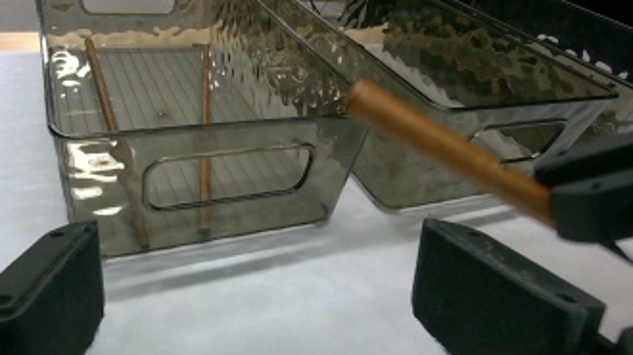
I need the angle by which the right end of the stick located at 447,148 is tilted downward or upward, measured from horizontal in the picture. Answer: downward by 30°
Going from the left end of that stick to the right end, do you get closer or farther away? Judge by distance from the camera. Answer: farther away
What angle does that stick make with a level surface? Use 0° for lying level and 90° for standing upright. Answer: 15°
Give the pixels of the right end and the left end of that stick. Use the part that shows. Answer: 563,215 and 350,92
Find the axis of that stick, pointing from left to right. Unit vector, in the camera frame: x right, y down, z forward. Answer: [0.85, 0.49, 0.19]
